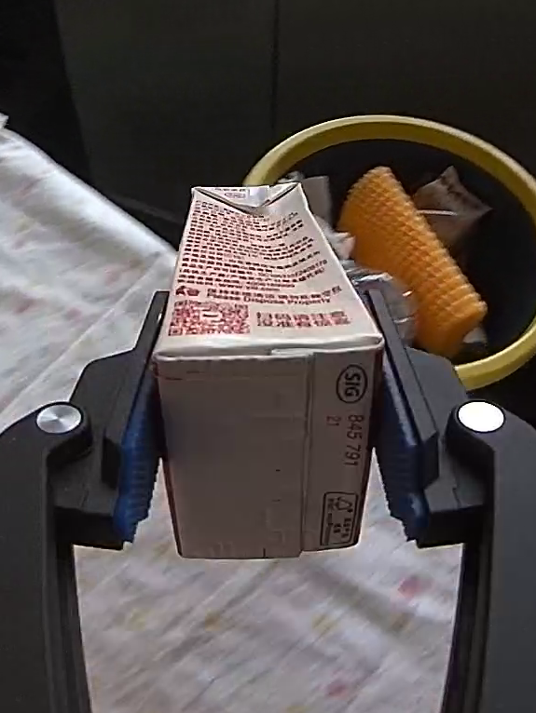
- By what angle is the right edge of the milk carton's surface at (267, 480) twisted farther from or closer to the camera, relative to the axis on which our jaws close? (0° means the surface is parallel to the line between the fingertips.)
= 0 degrees
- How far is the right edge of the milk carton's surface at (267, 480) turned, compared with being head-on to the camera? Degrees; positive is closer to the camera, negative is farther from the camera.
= -2
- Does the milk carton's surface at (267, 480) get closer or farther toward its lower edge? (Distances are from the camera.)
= farther
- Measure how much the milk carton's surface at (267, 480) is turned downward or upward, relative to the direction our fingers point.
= 4 degrees downward
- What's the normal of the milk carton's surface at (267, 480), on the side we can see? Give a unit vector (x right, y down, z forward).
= [0.02, 0.61, -0.79]
